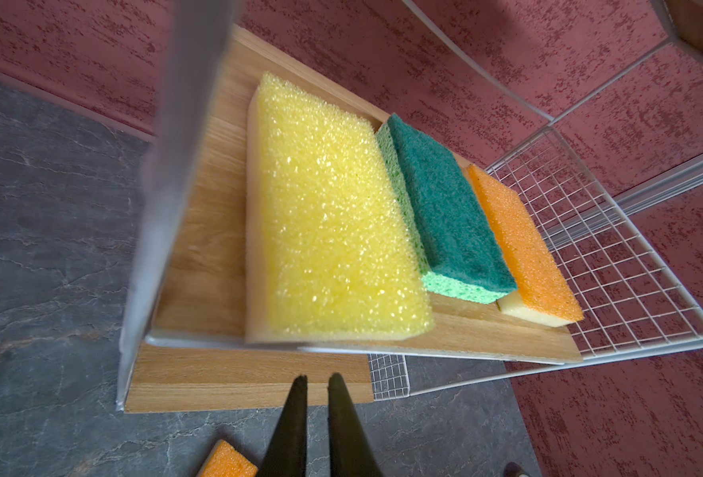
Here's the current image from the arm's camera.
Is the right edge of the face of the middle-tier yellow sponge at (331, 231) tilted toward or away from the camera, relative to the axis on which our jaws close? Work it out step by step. Normal (right, down, forward): x=0.57, y=-0.48, z=-0.67
Line between the fingertips: x=0.99, y=0.00, z=0.13
Result: away
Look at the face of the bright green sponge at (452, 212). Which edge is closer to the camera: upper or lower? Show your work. Normal (right, down, forward): x=0.59, y=-0.49, z=-0.65
Result: lower
